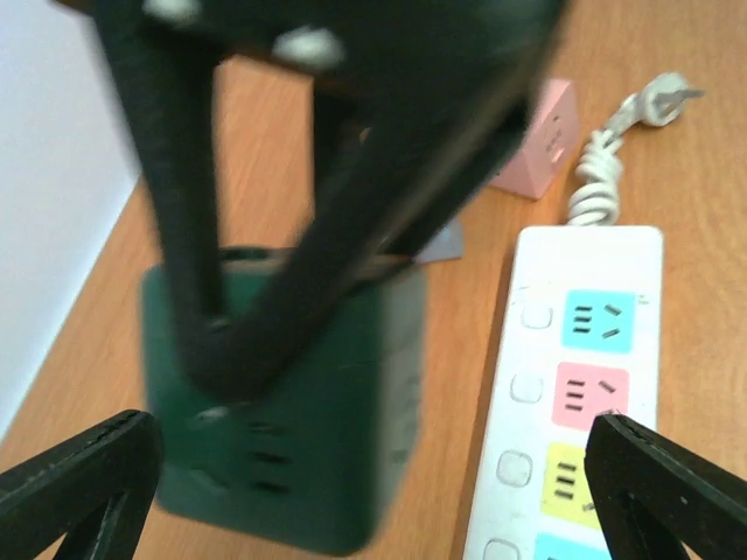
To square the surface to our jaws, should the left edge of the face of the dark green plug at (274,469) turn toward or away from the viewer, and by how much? Turn it toward the viewer by 17°.
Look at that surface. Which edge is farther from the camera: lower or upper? Lower.
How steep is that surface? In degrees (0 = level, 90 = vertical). 41°.
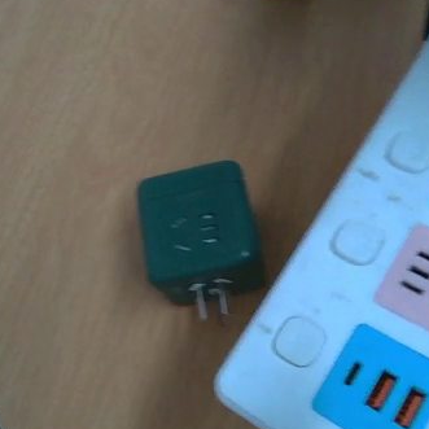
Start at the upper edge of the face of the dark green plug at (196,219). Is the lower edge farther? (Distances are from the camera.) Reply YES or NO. NO
